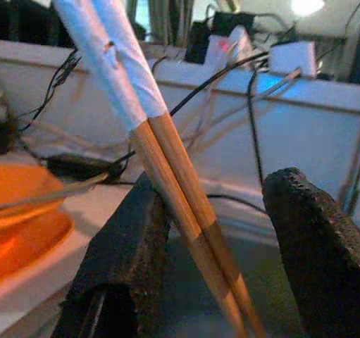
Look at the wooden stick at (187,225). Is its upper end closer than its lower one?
Yes.
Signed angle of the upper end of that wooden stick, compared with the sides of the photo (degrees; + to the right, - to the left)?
-27
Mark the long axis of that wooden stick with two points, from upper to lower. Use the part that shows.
(136,125) and (245,337)
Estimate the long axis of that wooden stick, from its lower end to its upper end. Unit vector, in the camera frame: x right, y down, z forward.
(-0.41, -0.86, -0.31)
